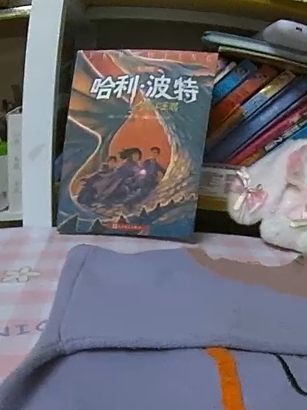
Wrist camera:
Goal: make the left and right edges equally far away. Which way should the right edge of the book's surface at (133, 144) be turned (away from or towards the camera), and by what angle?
Turn it 12° away from the camera
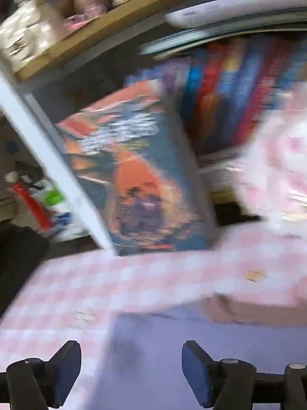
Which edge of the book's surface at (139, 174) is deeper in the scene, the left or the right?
Left
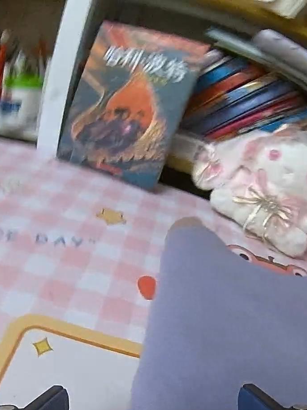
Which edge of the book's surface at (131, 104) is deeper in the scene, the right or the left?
Left
